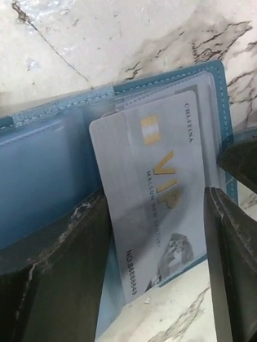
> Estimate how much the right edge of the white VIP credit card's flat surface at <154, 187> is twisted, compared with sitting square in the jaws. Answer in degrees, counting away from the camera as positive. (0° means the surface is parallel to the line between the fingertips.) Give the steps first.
Normal (right, down, forward): (0.53, 0.21, -0.82)
Line between the fingertips: (0.99, 0.00, -0.12)
Result: 39
